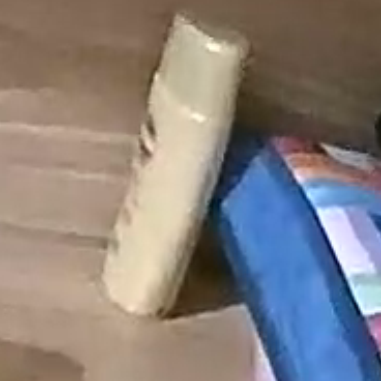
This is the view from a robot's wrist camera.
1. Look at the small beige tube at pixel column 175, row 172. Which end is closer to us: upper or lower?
upper
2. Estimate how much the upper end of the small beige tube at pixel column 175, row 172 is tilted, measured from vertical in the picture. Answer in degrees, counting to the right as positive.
14
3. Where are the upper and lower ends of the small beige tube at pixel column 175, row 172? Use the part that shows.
column 210, row 22 and column 134, row 320
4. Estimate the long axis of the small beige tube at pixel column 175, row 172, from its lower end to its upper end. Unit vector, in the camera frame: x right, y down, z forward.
x=0.25, y=-0.88, z=-0.40
